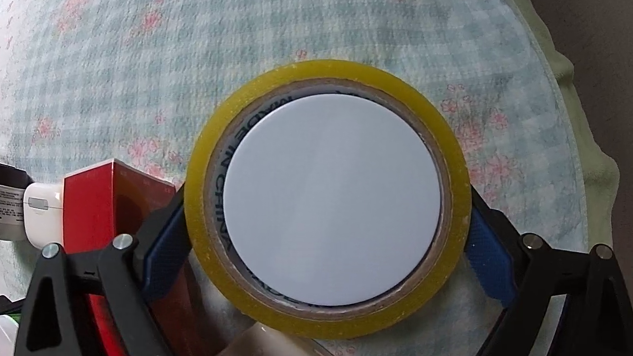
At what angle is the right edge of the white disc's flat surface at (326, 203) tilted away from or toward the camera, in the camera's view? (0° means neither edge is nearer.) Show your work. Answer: Normal (right, down, forward): [0.00, -0.05, -1.00]
Result: Away by 2 deg
